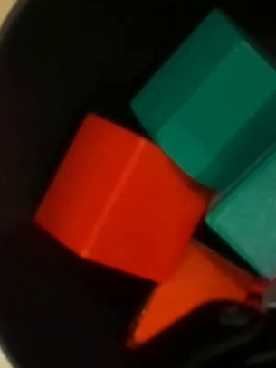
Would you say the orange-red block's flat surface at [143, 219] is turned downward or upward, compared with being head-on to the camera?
down
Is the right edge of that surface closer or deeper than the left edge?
deeper
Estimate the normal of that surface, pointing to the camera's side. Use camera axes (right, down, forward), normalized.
(0.41, 0.32, -0.85)
